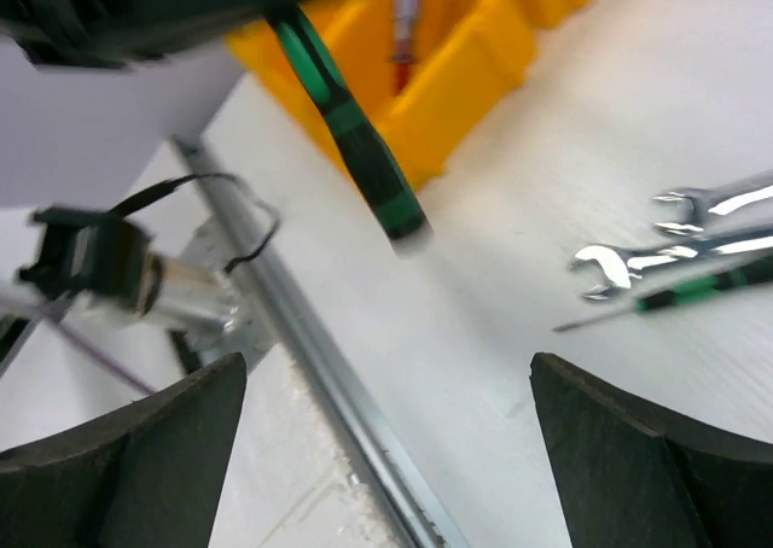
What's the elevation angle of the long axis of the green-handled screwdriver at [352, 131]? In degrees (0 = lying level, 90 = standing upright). 53°
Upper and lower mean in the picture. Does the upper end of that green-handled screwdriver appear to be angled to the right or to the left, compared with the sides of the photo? to the left
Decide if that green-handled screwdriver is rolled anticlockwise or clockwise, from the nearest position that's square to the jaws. anticlockwise
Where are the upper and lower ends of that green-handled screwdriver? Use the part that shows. [278, 6] and [414, 239]
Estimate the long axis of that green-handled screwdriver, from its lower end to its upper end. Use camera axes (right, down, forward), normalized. x=-0.50, y=-0.78, z=-0.38
